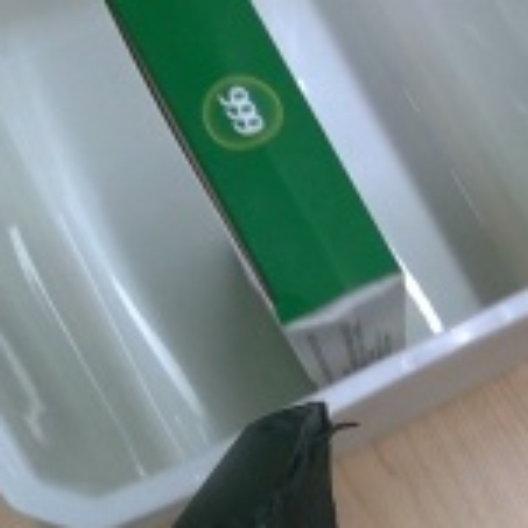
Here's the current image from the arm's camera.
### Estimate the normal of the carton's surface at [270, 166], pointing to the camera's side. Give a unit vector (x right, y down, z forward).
(-0.14, -0.38, -0.91)

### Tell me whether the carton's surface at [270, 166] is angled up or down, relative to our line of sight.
up

